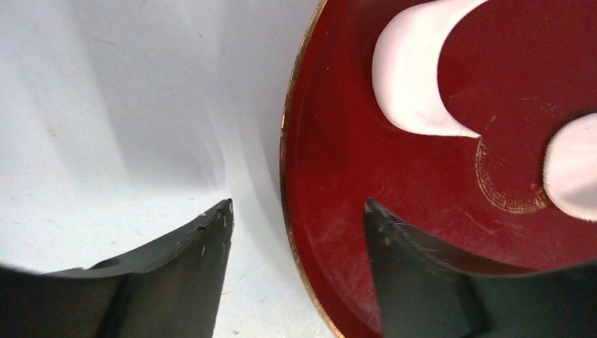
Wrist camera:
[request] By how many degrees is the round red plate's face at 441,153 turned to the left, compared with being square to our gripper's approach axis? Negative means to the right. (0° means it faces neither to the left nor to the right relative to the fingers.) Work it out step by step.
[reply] Normal (right, down, forward): [0.15, 0.16, -0.98]
Fingers: [0.00, -0.76, 0.65]
Result: -12
